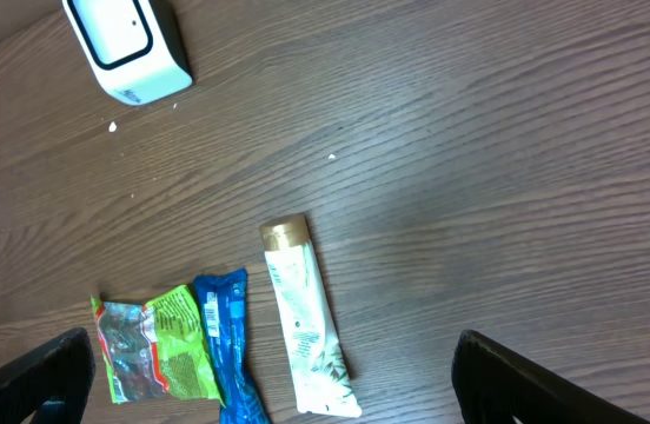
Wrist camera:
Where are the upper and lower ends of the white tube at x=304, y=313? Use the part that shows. x=283, y=218 and x=329, y=422
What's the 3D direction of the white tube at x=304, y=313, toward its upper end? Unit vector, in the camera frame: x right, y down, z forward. (-0.21, -0.97, -0.08)
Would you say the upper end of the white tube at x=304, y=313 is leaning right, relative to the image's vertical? No
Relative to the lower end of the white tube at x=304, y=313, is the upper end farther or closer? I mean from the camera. Closer
